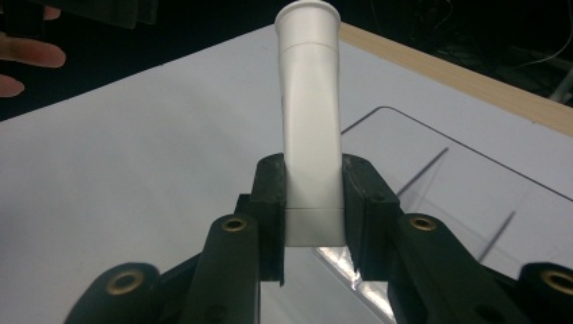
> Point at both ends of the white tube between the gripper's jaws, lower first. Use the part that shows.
315,245 and 305,1
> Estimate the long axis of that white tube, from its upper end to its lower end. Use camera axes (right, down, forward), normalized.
(0.03, 0.99, -0.15)
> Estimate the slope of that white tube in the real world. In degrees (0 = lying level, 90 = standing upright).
35°.
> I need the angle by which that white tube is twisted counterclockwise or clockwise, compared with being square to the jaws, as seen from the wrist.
Counterclockwise by 2°.
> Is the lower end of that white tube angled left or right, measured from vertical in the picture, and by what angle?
Right by 2°.
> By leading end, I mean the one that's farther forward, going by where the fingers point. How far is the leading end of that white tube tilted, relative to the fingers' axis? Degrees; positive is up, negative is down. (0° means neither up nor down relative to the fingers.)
63
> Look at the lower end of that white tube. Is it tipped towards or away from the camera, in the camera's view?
Towards.
